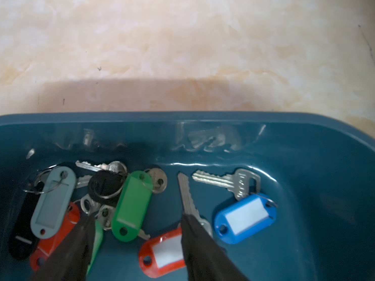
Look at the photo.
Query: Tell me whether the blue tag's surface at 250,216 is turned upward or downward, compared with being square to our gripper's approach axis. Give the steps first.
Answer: Normal (right, down, forward): x=0.28, y=-0.18, z=-0.94
Fingers: x=-0.26, y=-0.51, z=0.82
Result: up
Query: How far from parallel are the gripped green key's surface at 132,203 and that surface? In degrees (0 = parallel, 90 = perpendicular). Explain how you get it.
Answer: Normal (right, down, forward): x=0.34, y=-0.18, z=-0.92
Other normal: x=0.28, y=-0.18, z=-0.94
Result: 4°
